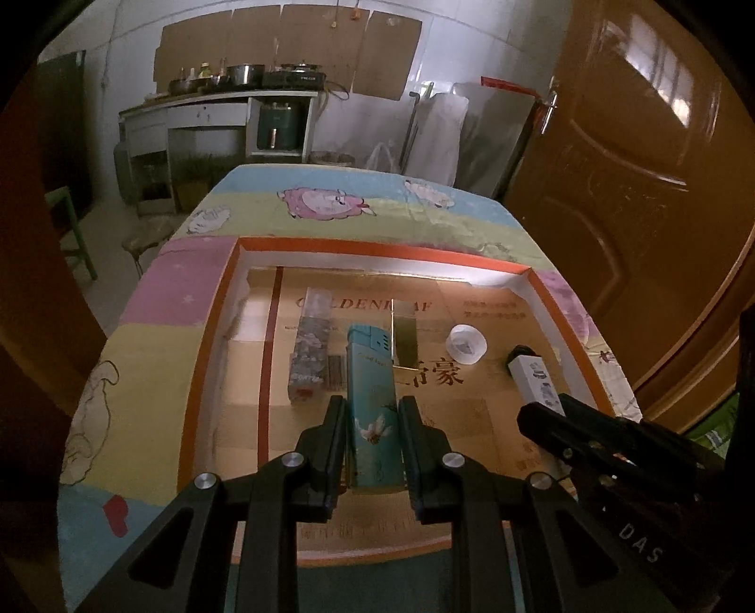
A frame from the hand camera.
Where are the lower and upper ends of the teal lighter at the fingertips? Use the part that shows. (379, 491) and (365, 323)
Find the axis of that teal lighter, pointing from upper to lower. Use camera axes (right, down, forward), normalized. (0.08, 0.72, -0.69)
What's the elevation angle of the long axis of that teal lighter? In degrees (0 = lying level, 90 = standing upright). 2 degrees
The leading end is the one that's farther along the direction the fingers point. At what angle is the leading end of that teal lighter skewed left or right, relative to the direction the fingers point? 5 degrees left
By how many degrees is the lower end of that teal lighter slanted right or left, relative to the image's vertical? 5 degrees right
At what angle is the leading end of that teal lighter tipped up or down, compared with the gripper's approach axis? 35 degrees up
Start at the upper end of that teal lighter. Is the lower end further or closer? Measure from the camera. Closer
